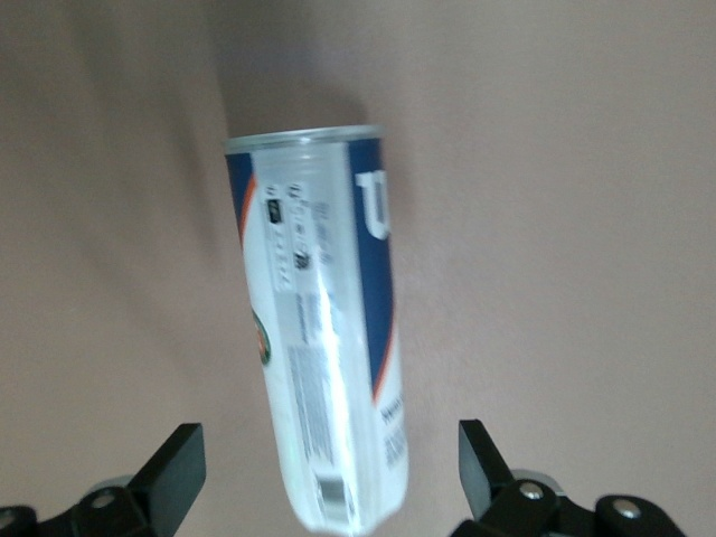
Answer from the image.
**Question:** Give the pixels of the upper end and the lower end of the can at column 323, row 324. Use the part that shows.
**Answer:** column 298, row 130 and column 352, row 536

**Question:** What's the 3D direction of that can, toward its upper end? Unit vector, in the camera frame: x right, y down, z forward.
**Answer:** (-0.11, -0.97, -0.21)

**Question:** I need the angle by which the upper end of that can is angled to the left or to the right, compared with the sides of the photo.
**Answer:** To the left by 8°.

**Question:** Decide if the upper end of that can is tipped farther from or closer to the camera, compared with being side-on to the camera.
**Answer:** Closer to the camera.

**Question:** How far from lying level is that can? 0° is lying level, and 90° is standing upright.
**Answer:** 4°.

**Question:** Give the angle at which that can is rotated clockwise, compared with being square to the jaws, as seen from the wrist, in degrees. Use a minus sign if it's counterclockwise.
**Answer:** -6

